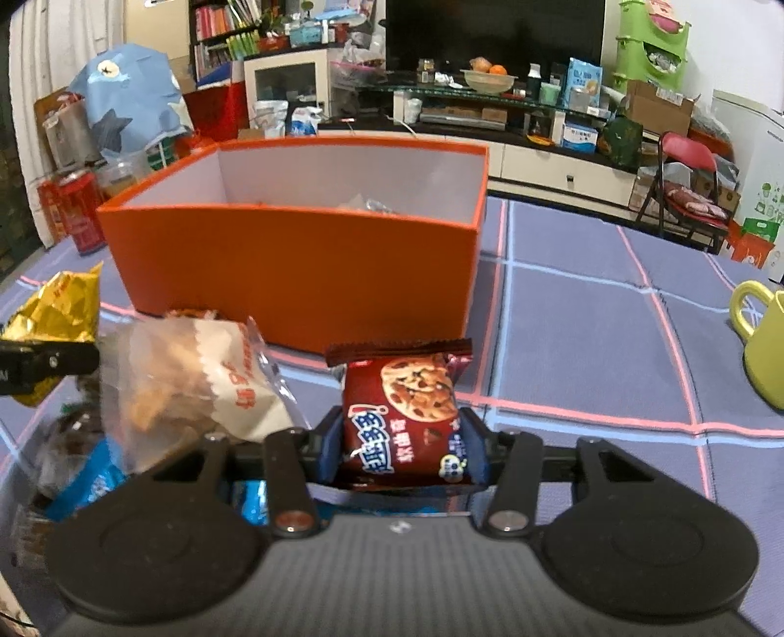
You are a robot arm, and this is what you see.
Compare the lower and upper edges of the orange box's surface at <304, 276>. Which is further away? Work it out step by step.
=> Normal (right, down, forward): x=-0.26, y=0.63, z=-0.73
Result: The lower edge.
